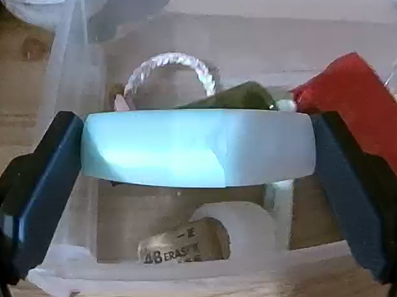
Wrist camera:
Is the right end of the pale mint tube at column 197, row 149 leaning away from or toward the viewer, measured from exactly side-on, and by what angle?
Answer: 4° away.
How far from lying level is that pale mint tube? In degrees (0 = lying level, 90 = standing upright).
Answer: 4°.
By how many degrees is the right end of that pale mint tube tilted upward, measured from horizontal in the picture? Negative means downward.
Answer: 0
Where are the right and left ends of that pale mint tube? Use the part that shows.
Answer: column 314, row 146 and column 81, row 145
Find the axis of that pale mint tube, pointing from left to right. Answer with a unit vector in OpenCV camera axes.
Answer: x=1.00, y=0.01, z=0.07
